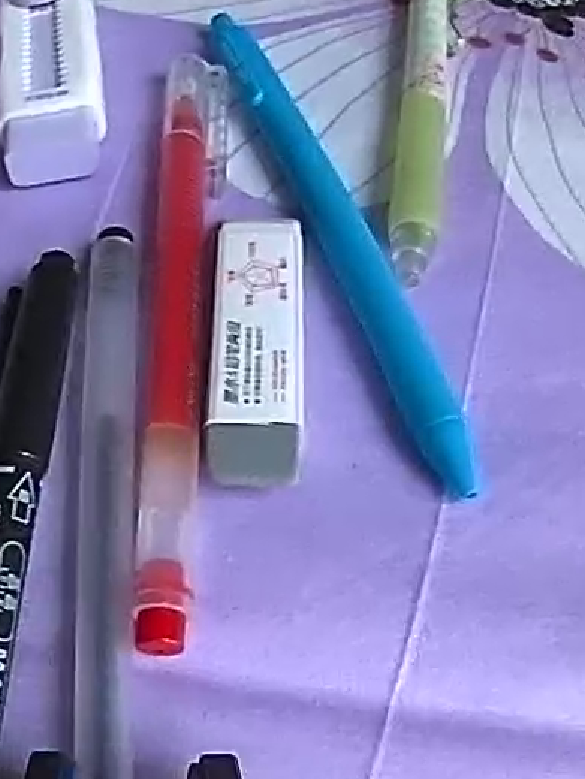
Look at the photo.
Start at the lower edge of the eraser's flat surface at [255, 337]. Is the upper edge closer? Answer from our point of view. nope
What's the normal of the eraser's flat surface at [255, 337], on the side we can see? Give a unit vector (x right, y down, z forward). (0.03, -0.57, -0.82)
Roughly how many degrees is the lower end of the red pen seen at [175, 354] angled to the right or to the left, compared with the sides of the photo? 4° left
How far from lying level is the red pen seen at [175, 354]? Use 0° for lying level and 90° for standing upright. 2°
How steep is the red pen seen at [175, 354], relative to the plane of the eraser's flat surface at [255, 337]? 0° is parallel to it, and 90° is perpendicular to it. 3°
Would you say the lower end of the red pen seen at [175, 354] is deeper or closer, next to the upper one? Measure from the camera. closer
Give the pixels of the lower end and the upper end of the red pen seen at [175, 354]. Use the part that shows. [156, 655] and [194, 55]
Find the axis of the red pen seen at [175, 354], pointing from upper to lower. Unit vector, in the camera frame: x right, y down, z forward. (0.00, 0.85, -0.53)
